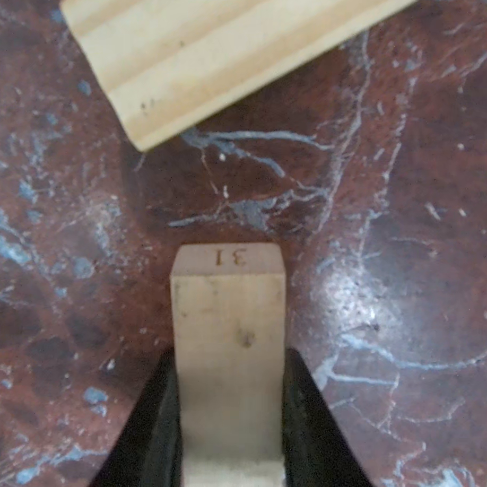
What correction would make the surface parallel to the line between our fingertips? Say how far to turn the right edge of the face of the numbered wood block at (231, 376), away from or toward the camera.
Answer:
Turn it 1 deg toward the camera
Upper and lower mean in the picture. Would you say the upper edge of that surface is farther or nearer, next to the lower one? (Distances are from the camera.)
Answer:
Nearer
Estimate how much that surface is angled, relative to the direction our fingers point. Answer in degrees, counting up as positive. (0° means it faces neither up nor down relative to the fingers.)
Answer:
14
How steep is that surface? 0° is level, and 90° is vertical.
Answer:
1 deg
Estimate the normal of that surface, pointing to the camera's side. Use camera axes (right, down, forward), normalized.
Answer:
(0.04, 0.41, -0.91)
